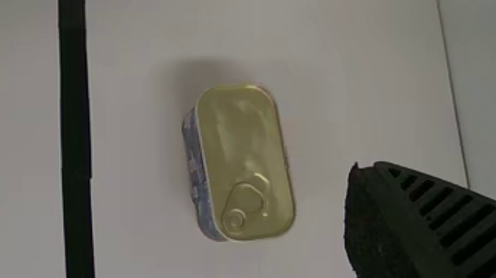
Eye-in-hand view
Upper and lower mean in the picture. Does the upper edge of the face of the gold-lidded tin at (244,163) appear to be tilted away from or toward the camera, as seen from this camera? Away
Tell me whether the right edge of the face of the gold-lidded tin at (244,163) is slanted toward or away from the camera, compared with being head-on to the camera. Away
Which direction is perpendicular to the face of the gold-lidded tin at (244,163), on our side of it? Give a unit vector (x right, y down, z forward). [0.29, -0.18, -0.94]
